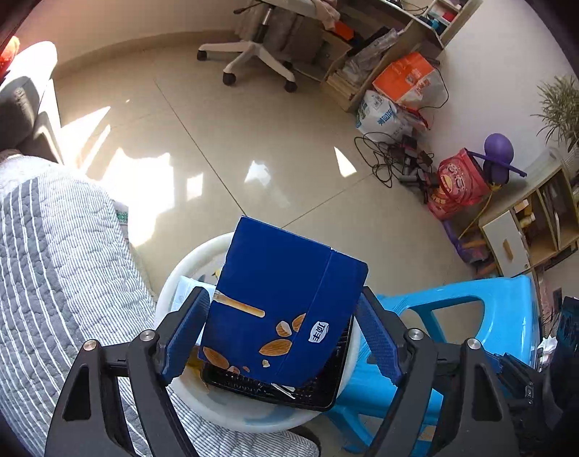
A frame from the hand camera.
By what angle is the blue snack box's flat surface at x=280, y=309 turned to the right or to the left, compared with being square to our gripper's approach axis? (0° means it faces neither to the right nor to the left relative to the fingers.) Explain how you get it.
Normal (right, down, forward): [0.07, -0.06, -1.00]
Fingers: [-0.04, -0.26, 0.97]
Result: To the right by 2°

